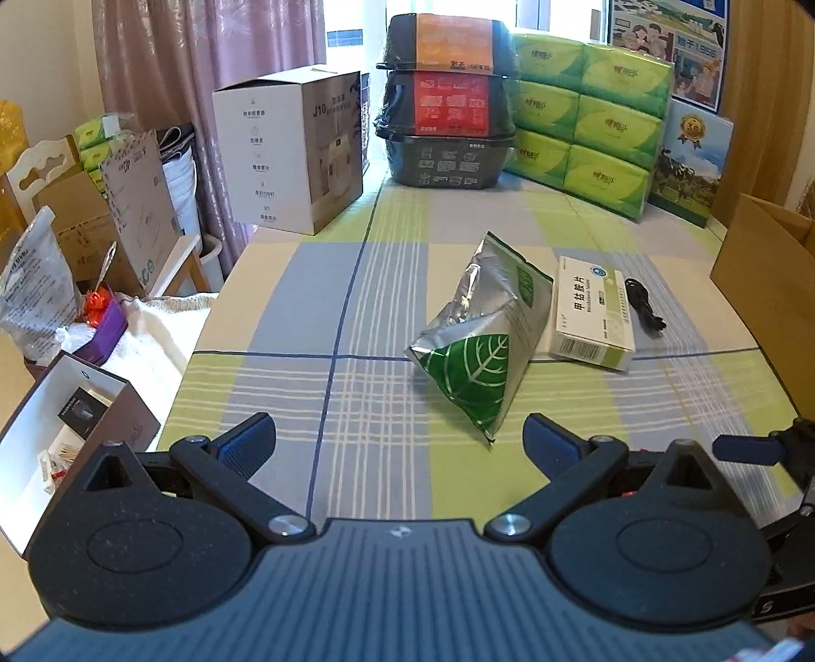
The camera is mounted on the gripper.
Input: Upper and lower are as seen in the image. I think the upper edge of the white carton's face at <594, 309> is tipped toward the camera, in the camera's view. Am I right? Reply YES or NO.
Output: NO
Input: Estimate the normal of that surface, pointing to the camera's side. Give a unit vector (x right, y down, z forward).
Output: x=0.01, y=-0.72, z=-0.70
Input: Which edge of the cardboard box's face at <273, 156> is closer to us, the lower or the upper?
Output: Upper.
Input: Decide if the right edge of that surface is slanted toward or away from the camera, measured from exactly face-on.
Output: Toward.
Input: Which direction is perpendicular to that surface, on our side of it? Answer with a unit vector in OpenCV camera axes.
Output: x=-0.33, y=0.64, z=-0.69
